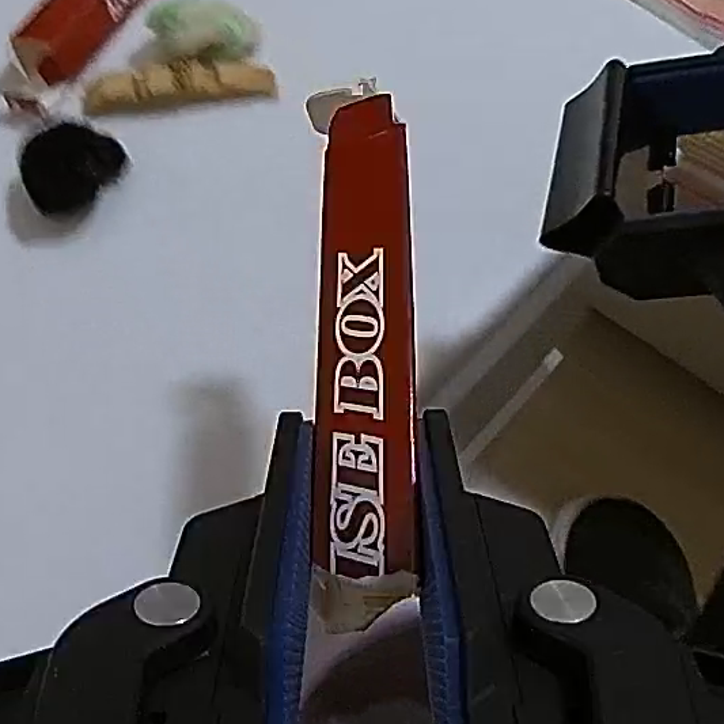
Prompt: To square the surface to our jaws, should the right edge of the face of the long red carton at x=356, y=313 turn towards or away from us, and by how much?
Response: turn it 5 deg away from us

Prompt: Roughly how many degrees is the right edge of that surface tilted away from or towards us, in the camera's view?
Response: 5 deg towards

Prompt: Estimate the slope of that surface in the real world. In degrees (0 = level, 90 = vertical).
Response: 11 deg

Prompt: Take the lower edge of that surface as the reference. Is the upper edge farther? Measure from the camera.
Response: yes

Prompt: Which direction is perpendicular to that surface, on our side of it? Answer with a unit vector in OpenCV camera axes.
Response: [-0.07, -0.42, -0.90]

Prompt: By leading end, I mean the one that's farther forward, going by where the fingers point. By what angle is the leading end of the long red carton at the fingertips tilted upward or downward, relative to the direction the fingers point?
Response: 42 deg up

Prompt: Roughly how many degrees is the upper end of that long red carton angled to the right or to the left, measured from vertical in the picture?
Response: 1 deg right

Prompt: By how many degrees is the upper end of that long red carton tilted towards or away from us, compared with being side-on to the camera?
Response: 28 deg away

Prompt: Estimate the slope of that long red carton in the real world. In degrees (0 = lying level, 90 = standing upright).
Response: 4 deg

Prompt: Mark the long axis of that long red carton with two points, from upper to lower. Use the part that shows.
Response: x=371, y=92 and x=361, y=631

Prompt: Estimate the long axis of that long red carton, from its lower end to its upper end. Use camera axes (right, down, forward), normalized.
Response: [0.02, -0.91, 0.42]

